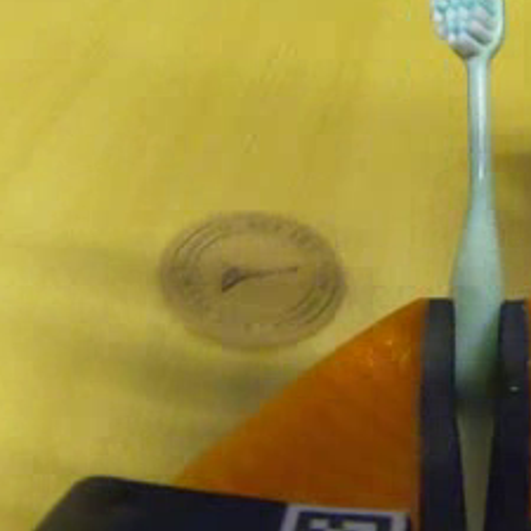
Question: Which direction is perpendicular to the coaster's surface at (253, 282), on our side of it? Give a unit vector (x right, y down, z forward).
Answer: (-0.01, -0.58, -0.81)

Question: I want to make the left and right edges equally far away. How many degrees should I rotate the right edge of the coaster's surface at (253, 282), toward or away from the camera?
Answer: turn it 2 degrees away from the camera

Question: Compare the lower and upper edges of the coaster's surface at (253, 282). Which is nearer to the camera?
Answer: lower

